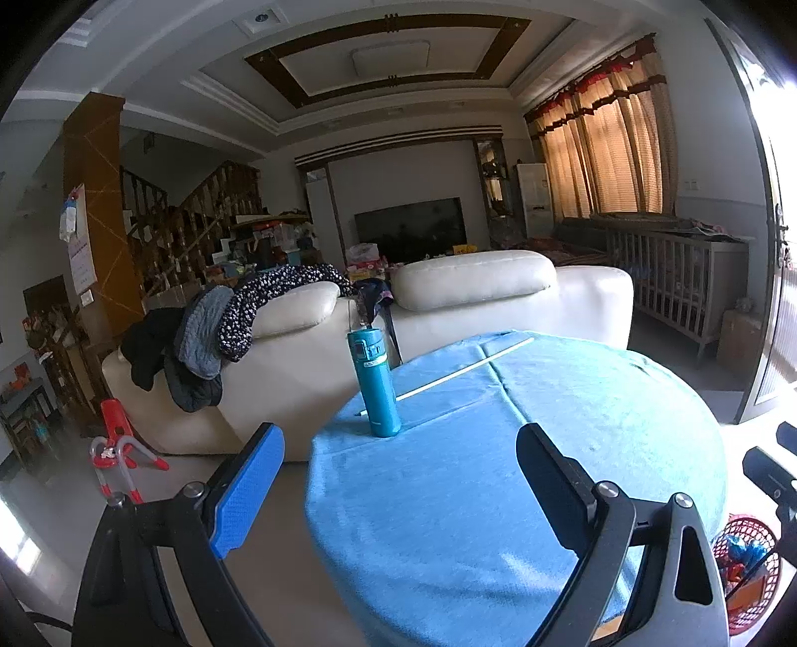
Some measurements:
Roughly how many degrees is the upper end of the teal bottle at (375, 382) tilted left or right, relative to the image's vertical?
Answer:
13° left
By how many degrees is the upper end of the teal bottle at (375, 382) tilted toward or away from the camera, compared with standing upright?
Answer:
0°
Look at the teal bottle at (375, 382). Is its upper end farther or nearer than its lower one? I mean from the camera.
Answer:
Nearer
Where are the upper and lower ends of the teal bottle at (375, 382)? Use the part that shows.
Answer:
(362, 327) and (389, 437)
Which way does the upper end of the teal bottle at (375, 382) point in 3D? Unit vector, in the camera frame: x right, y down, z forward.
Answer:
[-0.17, -0.93, -0.32]
